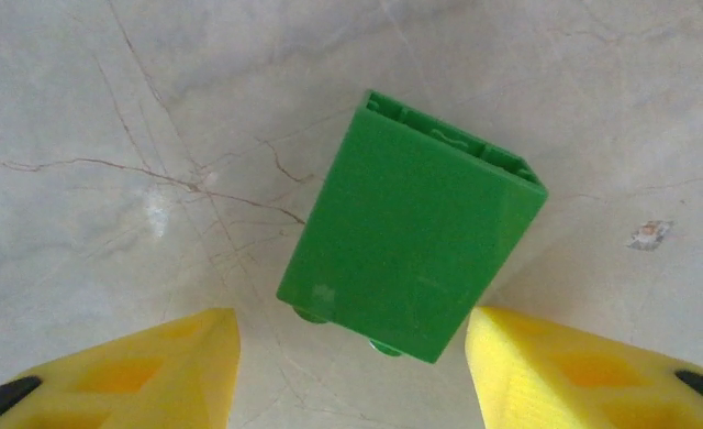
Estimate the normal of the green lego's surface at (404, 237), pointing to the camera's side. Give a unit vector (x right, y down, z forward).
(-0.15, 0.46, -0.88)

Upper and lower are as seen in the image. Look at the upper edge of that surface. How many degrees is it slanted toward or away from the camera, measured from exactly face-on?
30° toward the camera

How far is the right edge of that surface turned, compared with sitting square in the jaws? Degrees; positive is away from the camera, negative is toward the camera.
-9

